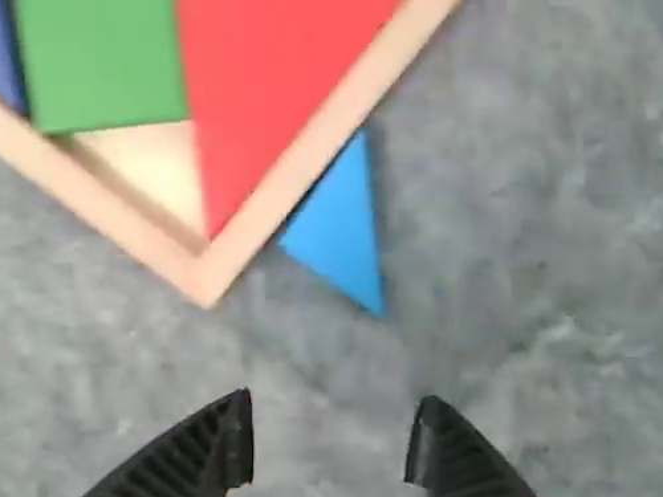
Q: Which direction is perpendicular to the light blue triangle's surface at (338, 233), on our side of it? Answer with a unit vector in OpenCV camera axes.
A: x=0.10, y=0.18, z=-0.98
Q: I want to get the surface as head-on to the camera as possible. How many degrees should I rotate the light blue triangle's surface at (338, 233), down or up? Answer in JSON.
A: {"turn": "up", "degrees": 9}
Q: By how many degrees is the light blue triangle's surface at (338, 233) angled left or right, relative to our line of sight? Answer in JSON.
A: {"direction": "right", "degrees": 6}
